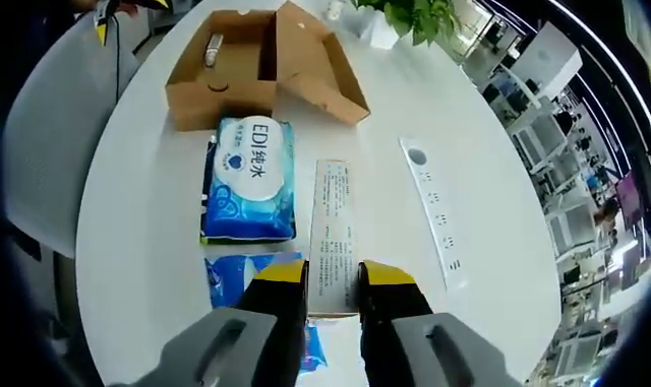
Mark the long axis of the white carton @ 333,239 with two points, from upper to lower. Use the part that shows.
334,160 and 333,318

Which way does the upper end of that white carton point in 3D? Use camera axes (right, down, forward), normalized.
(0.03, -0.77, 0.64)

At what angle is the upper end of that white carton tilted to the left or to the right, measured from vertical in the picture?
0 deg

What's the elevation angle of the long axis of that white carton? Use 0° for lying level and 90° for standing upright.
14 deg

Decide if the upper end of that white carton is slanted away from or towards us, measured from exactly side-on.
away from us

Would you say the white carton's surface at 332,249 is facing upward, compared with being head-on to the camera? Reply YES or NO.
YES

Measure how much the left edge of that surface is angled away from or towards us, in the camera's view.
6 deg towards us

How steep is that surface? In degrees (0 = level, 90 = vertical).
18 deg

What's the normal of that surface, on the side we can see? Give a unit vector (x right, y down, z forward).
(0.08, -0.64, -0.77)

